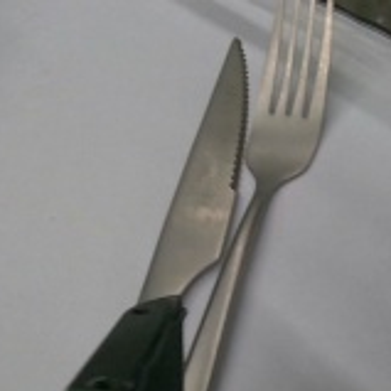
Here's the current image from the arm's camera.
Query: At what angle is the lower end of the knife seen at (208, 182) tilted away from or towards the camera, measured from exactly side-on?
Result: towards the camera by 34°
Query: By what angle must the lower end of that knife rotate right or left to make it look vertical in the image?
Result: turn it right by 16°
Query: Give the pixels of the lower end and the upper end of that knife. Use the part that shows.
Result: (171, 311) and (247, 44)
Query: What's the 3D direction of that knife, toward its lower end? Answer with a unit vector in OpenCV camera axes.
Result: [-0.25, 0.83, -0.50]
